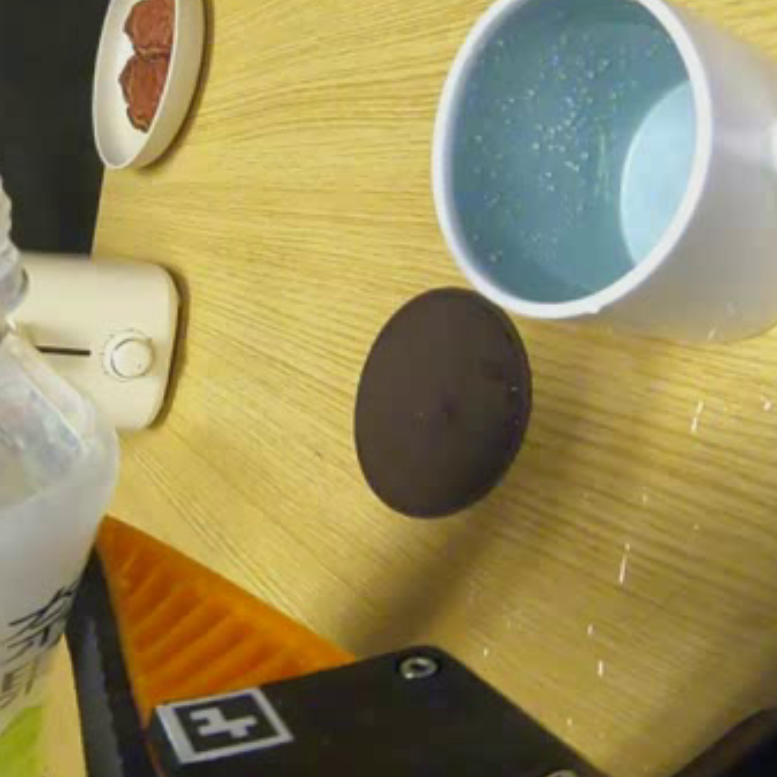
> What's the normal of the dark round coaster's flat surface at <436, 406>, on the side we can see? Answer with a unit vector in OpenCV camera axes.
[-0.70, -0.05, -0.71]
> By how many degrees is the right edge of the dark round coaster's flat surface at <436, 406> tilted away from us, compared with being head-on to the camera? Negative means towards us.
-41
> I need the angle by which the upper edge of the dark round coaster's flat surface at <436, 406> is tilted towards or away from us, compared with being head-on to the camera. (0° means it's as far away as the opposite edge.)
2 degrees away
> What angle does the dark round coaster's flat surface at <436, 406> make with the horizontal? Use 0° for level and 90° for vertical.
1 degree
